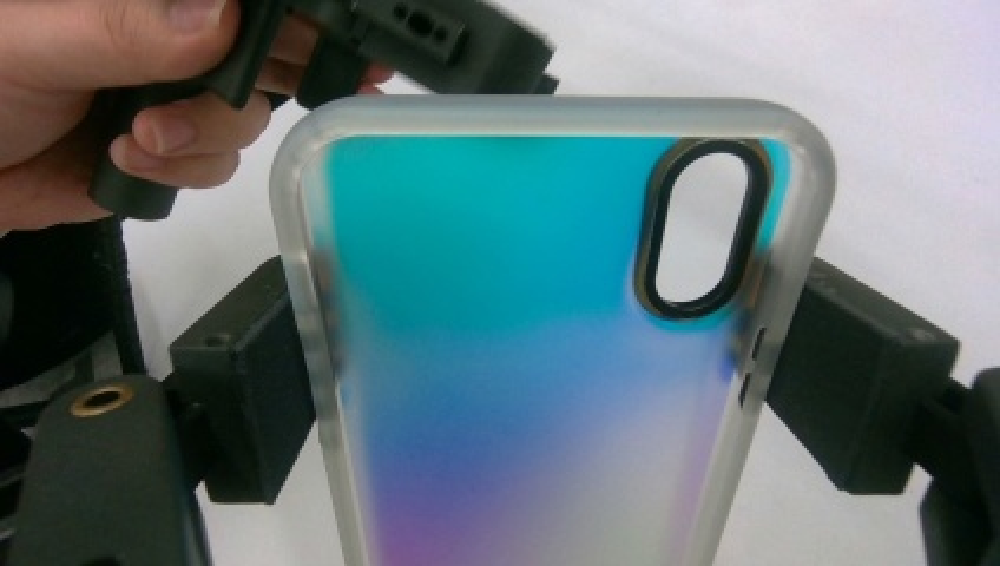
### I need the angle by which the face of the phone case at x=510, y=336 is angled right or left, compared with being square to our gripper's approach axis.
2° left

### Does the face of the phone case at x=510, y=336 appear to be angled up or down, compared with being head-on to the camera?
Down

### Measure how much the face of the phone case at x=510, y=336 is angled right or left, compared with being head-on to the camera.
1° left

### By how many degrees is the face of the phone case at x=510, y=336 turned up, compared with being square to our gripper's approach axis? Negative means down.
-7

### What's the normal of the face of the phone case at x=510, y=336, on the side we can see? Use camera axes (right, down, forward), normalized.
[-0.03, 0.42, -0.91]

